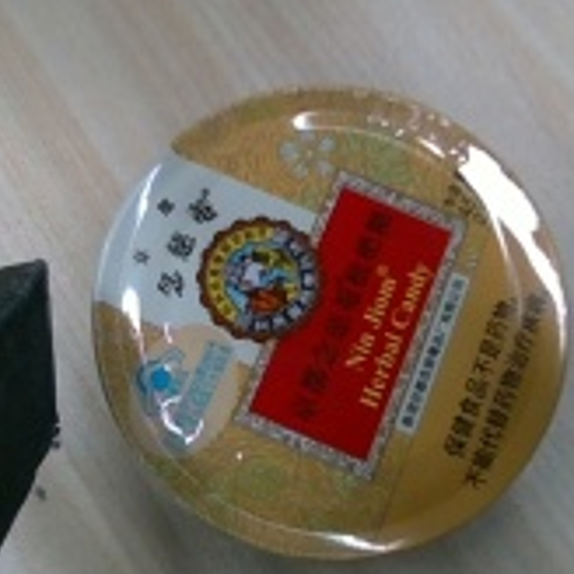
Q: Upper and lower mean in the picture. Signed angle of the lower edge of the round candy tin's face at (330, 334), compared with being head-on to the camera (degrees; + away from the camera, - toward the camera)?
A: -7
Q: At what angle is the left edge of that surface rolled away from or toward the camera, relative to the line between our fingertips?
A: 2 deg toward.
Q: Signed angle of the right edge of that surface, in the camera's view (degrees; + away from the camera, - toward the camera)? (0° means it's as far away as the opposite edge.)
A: 8
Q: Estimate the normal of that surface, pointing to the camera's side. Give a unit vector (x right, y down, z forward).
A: x=0.08, y=-0.18, z=-0.98
